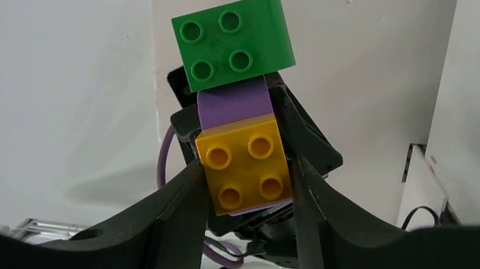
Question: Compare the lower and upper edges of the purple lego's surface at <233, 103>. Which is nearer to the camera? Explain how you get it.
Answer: Normal (right, down, forward): (-0.23, -0.27, -0.93)
Result: Lower.

